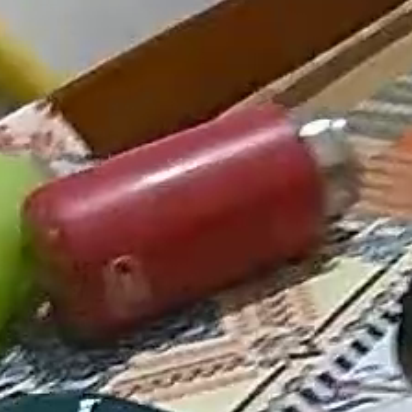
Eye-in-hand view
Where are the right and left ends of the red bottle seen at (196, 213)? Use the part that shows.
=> (351, 147) and (43, 283)
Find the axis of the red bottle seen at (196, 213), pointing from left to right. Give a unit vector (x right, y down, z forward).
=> (0.88, -0.37, 0.29)
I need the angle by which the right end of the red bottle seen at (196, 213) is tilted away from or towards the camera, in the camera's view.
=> 17 degrees away
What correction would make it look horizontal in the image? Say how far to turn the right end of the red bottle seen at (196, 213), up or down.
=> turn it 24 degrees down
